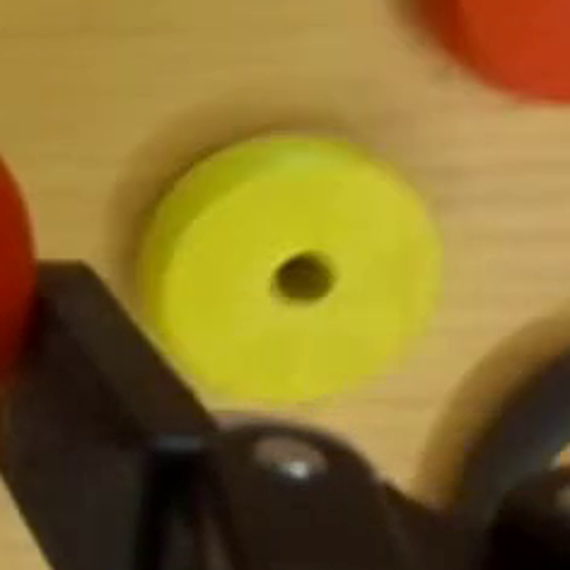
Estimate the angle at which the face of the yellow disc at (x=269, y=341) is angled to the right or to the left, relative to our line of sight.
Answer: Right by 20°
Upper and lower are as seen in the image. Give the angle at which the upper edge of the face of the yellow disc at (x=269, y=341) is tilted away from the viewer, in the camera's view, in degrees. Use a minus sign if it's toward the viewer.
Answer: -31
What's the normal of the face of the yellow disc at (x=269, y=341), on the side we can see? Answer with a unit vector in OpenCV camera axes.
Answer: [0.31, 0.46, -0.83]
